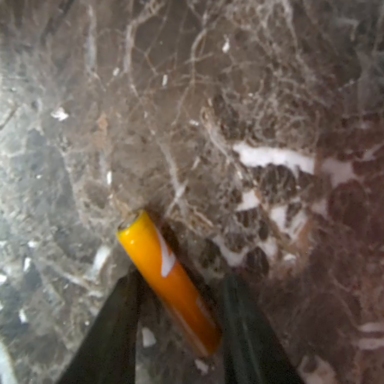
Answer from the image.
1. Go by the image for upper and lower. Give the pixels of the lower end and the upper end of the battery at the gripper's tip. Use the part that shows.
<215, 350> and <127, 219>
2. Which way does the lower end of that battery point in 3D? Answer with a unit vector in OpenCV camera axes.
(0.56, 0.78, 0.27)
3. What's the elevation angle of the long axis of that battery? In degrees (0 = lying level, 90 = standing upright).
3 degrees
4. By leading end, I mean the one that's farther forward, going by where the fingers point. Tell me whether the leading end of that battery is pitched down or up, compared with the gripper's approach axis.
up
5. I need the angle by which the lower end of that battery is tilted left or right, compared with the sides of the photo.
34 degrees right
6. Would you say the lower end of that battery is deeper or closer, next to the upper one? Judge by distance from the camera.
deeper
